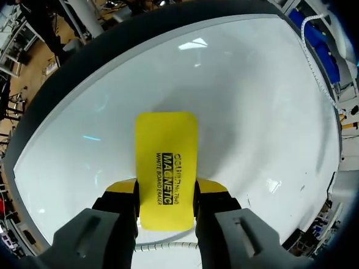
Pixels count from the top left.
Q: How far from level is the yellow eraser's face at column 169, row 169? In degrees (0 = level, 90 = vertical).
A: 3°
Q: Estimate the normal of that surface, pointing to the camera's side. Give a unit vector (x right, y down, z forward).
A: [0.09, 0.00, -1.00]
